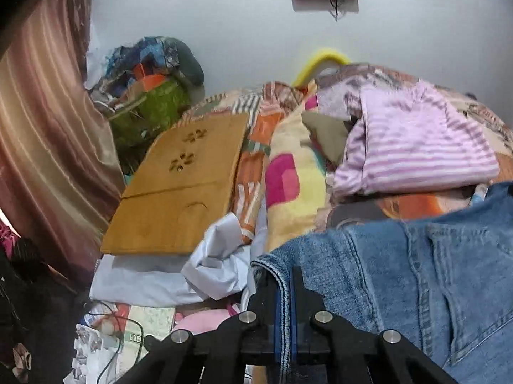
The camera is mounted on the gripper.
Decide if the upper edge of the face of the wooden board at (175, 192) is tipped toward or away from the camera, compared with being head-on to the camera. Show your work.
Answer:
Normal (right, down, forward): (-0.20, -0.70, -0.69)
Result: Away from the camera
